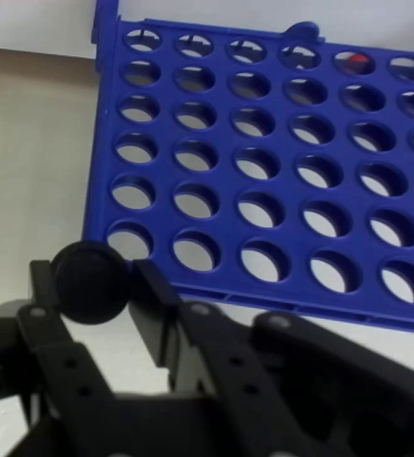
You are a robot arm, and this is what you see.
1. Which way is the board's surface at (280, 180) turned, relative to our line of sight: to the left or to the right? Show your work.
Normal (right, down, forward): (0.32, -0.44, -0.84)
Result: right
